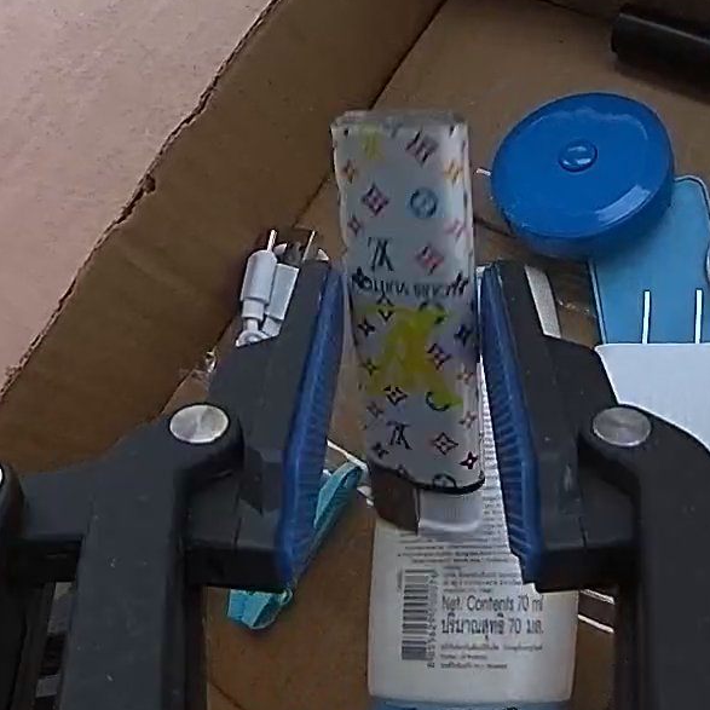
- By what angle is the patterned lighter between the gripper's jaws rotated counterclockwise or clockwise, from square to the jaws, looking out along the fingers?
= counterclockwise by 4 deg
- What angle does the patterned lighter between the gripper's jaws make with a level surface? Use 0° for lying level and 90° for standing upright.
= 27 deg
